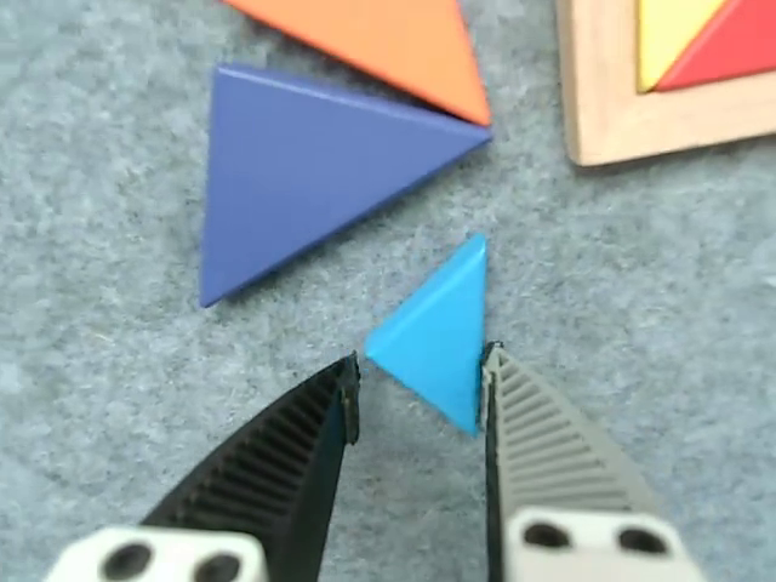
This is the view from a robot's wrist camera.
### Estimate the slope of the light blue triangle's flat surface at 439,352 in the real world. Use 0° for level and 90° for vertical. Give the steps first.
Normal (right, down, forward): x=-0.03, y=0.42, z=-0.91
Up: x=-0.02, y=0.45, z=-0.89
Result: 2 deg

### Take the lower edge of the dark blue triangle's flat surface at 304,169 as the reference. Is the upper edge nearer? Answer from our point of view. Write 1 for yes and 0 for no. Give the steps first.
Normal (right, down, forward): x=-0.03, y=0.47, z=-0.88
Result: 1

